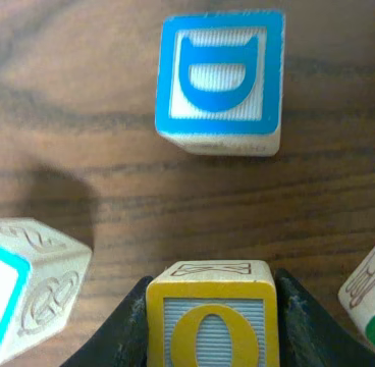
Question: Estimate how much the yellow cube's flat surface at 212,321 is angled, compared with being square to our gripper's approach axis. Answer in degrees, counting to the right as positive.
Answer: -6

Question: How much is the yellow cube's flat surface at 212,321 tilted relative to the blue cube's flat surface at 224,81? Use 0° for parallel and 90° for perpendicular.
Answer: 9 degrees.

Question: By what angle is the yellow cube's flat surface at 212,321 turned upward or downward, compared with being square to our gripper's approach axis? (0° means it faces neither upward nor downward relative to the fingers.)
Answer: Up by 26 degrees.

